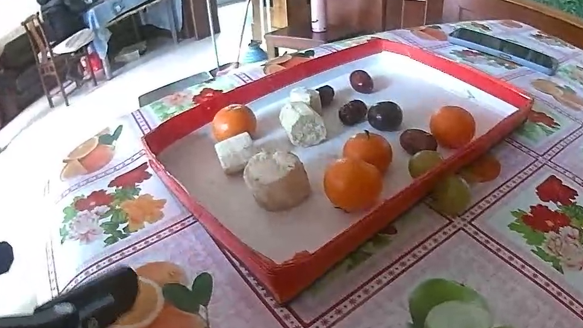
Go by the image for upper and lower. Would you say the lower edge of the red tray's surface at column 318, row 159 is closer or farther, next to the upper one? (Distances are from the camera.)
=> closer
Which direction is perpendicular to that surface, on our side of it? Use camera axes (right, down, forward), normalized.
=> [-0.10, -0.80, -0.59]
